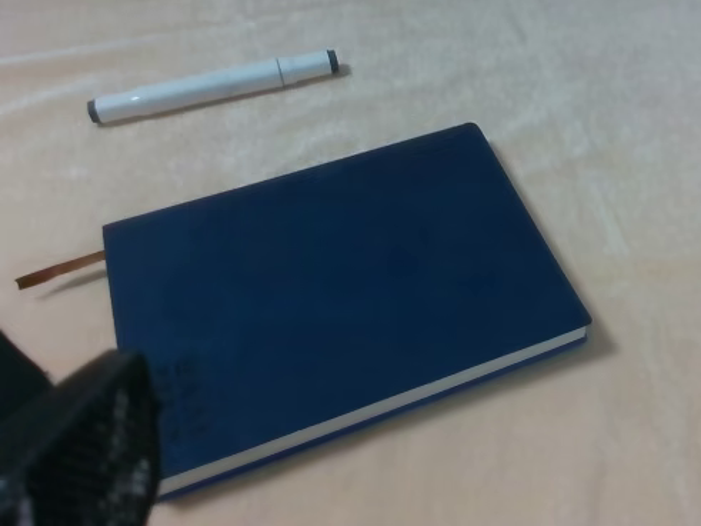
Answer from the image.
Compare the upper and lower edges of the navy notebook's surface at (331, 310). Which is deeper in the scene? upper
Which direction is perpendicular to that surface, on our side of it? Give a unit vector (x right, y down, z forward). x=-0.12, y=-0.60, z=-0.79
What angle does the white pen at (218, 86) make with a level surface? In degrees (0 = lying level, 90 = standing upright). 0°
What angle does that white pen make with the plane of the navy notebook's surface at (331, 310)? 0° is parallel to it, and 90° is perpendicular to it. 0°
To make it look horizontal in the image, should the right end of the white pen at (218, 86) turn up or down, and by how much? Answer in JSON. {"turn": "down", "degrees": 12}
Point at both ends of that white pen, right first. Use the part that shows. (337, 60) and (89, 113)
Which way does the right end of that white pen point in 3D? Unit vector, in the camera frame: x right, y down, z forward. x=0.97, y=-0.25, z=0.04
